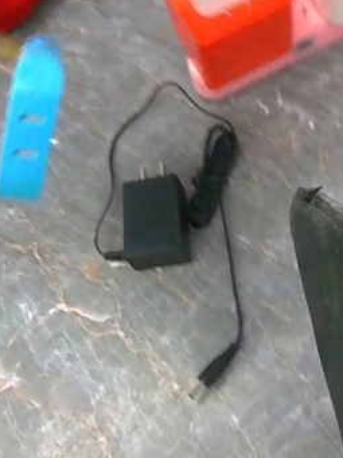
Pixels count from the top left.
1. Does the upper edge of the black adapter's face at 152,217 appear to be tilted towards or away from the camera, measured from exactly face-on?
Away from the camera
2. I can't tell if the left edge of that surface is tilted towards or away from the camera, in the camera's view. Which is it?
Away from the camera
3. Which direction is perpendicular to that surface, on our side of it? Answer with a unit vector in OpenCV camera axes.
(-0.26, -0.39, -0.88)
